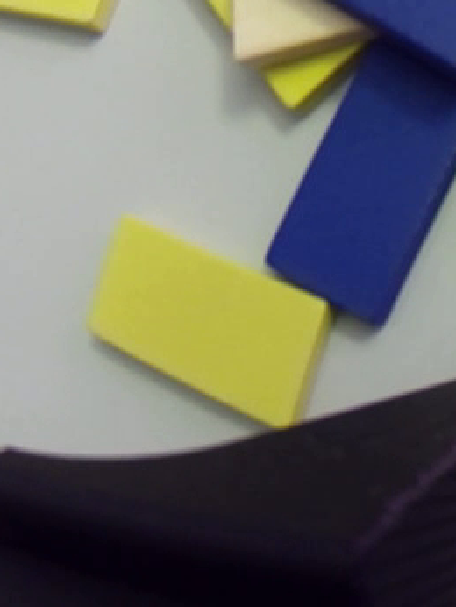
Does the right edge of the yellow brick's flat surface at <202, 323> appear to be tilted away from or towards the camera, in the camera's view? Towards
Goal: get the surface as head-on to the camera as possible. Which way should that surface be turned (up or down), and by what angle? Turn it down by 2 degrees
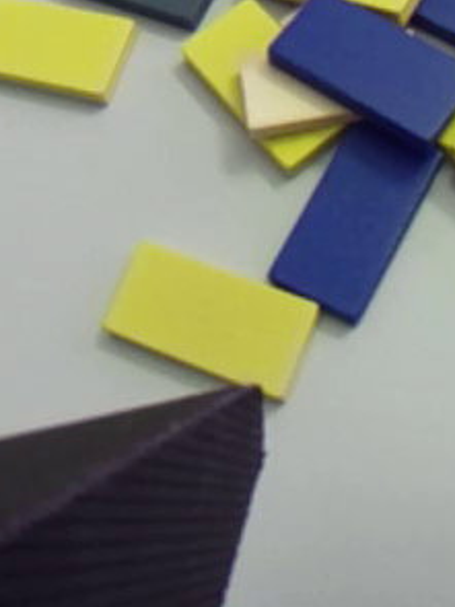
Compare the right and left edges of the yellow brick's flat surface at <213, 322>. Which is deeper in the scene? Left
